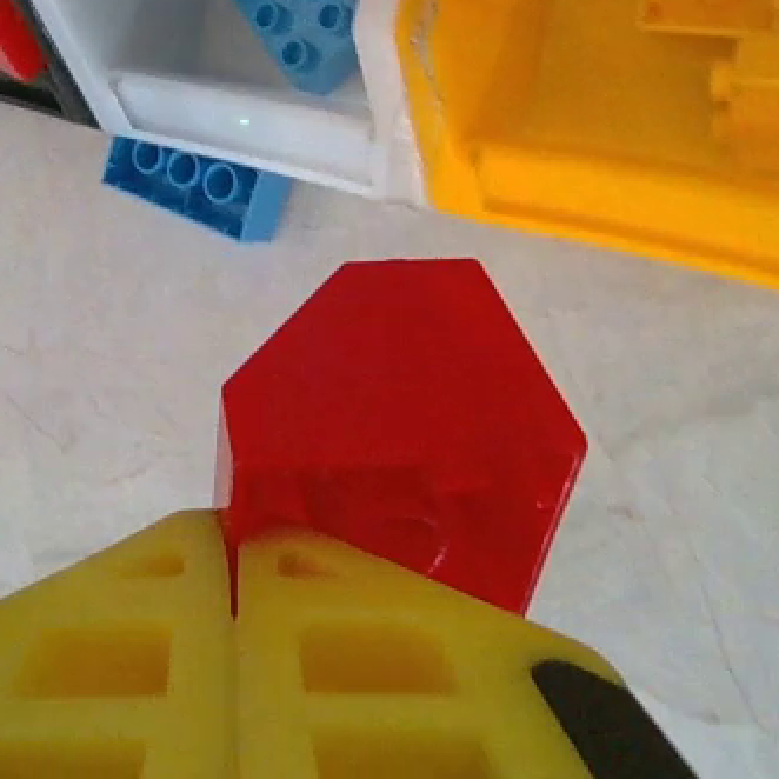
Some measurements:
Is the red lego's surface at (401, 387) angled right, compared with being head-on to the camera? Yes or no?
Yes
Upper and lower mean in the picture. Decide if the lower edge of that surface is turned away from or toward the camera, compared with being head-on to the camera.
Toward
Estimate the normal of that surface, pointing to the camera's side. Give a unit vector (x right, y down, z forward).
(0.15, -0.77, -0.62)
